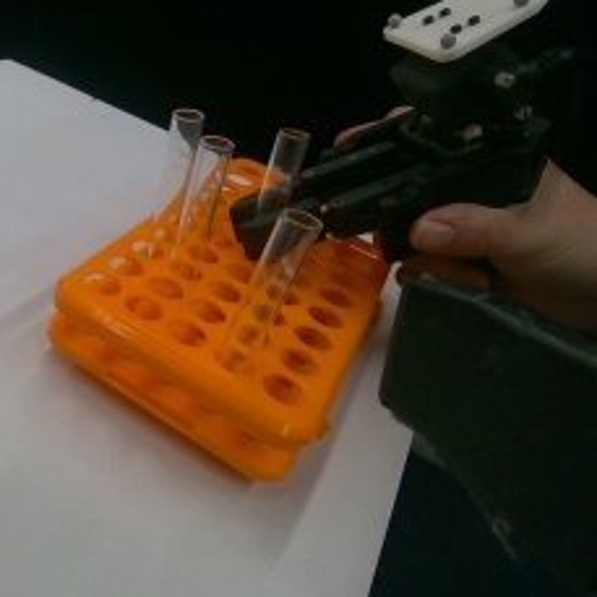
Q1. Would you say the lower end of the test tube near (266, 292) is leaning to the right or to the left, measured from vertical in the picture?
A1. left

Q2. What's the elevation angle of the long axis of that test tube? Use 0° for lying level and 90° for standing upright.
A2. 87°

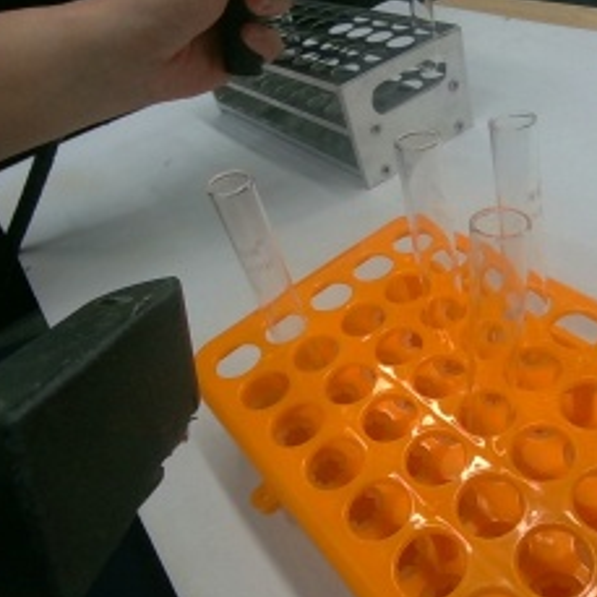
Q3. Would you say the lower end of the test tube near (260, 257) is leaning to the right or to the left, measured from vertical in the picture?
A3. right

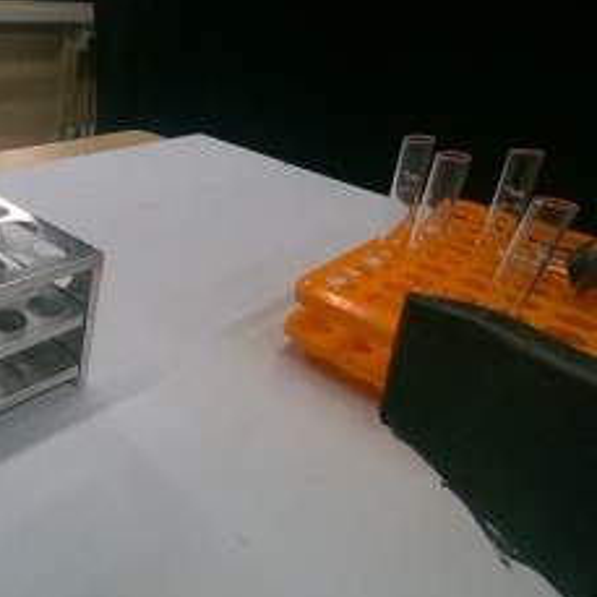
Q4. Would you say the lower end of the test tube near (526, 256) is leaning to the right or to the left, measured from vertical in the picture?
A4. left

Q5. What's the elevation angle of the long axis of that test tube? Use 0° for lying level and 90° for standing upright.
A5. 87°

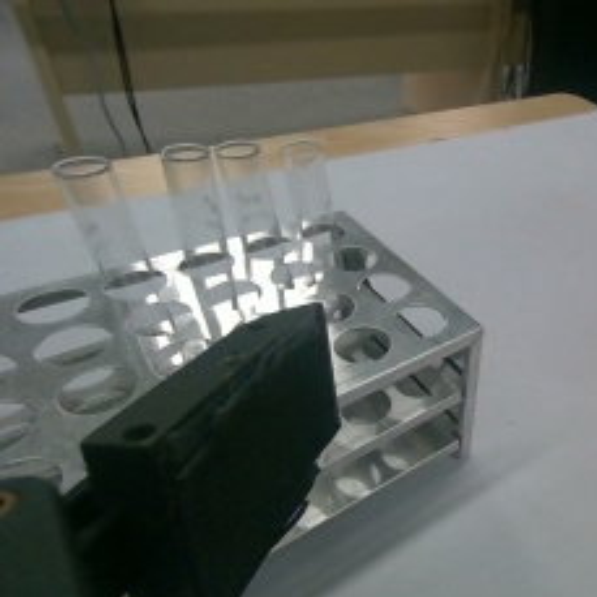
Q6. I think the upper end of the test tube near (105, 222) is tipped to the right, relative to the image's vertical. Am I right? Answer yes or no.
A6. no

